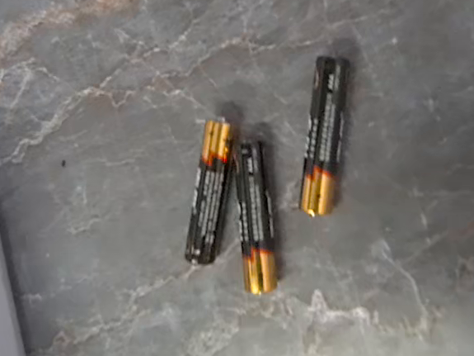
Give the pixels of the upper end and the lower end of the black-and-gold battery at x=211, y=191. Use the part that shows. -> x=221, y=120 and x=200, y=263
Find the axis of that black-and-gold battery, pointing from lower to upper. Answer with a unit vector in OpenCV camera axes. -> (0.15, -0.98, -0.11)
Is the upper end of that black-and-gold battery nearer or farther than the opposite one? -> Nearer.
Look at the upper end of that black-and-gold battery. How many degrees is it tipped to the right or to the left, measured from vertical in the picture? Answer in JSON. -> {"direction": "right", "degrees": 8}
